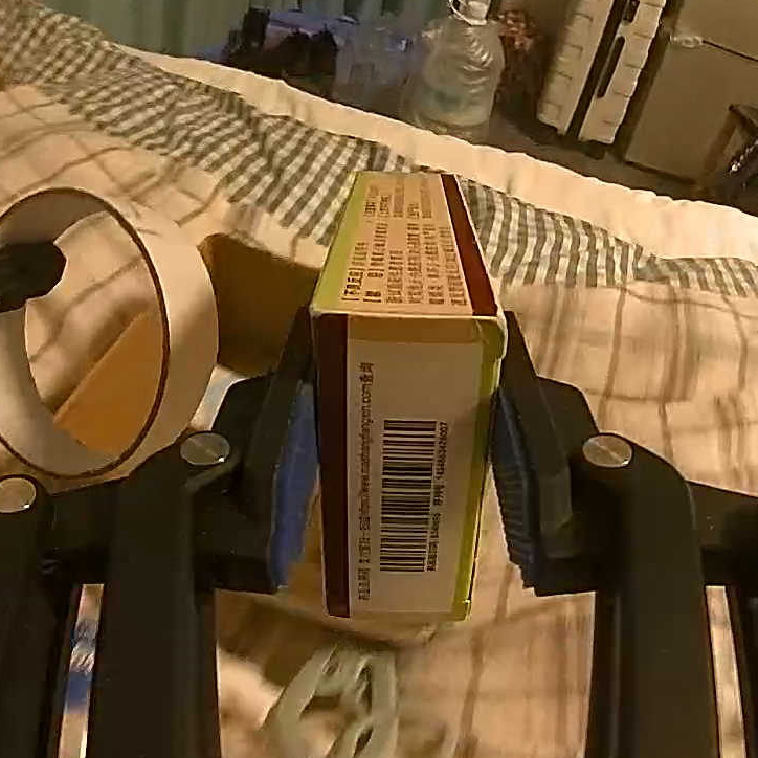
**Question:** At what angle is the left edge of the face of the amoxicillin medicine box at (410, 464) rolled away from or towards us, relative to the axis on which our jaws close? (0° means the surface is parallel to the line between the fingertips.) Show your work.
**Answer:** Normal (right, down, forward): [-0.04, 0.45, -0.89]
Line between the fingertips: [1.00, 0.01, -0.03]
Result: 0 deg

